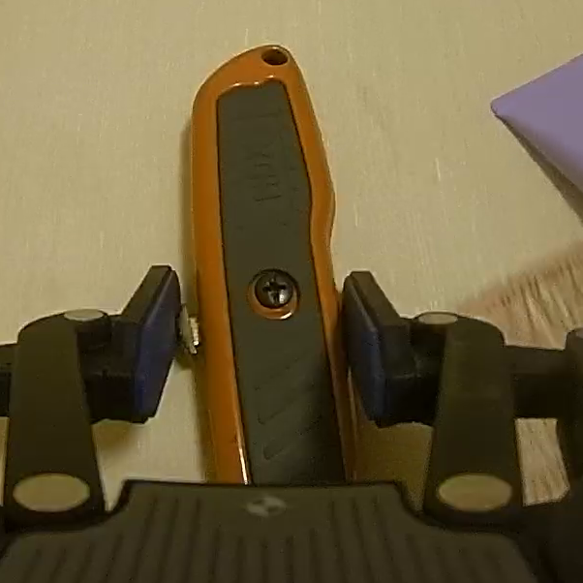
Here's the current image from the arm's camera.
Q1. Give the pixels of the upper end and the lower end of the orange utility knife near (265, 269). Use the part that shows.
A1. (249, 48) and (281, 488)

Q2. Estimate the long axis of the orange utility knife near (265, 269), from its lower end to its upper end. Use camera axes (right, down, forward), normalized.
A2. x=-0.08, y=-0.93, z=0.35

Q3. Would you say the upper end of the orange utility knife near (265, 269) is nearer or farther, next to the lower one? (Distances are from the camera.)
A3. Farther.

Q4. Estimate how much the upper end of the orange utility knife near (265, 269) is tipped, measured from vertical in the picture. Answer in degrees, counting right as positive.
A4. -4

